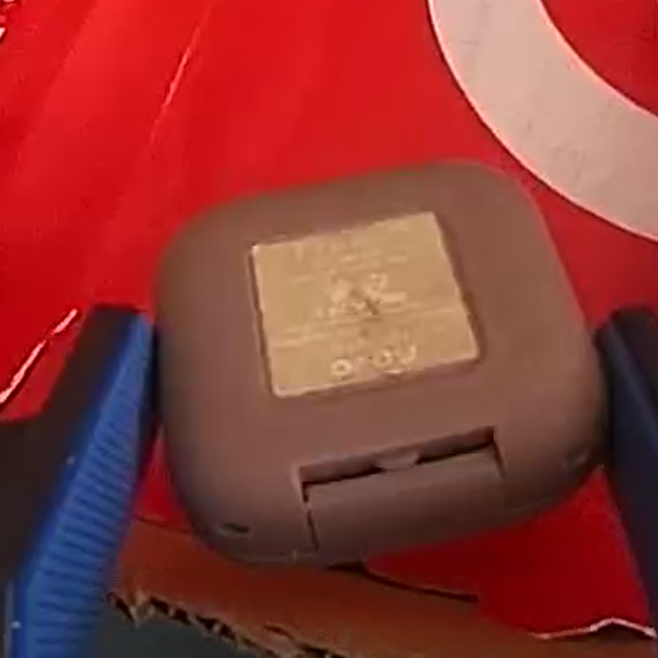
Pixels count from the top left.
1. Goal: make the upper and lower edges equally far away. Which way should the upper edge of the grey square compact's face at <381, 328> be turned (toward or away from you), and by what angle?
turn it 33 degrees toward me
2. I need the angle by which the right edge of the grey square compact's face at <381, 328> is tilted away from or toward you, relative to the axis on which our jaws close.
7 degrees toward
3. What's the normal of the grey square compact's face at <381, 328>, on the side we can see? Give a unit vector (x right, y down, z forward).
[-0.15, -0.54, -0.83]
